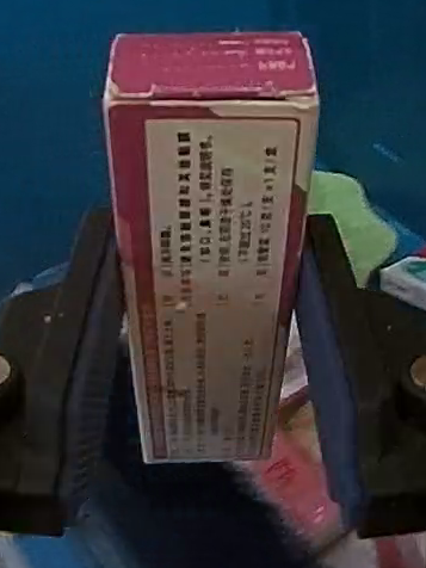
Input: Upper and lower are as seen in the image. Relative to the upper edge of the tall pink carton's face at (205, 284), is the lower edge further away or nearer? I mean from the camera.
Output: further away
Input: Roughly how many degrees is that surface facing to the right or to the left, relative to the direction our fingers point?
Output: to the right by 1°
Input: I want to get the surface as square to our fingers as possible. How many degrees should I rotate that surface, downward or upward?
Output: turn it upward by 8°
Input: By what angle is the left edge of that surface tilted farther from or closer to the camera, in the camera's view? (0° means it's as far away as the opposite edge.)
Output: closer to the camera by 2°
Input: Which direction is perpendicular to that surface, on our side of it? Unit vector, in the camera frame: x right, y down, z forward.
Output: (0.04, 0.67, -0.74)
